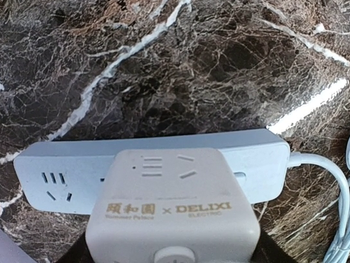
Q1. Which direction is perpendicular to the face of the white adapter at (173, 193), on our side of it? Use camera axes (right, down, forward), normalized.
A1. [0.00, -0.93, -0.38]

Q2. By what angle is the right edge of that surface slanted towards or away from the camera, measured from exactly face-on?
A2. 0°

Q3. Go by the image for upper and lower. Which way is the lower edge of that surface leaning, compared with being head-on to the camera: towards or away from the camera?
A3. towards

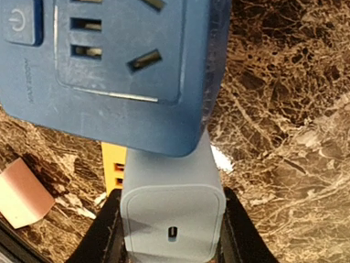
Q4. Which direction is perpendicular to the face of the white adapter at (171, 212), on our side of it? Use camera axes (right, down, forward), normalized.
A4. [0.02, 0.56, -0.83]

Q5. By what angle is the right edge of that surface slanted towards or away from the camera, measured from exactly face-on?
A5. away by 1°

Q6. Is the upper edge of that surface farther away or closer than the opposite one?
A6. closer

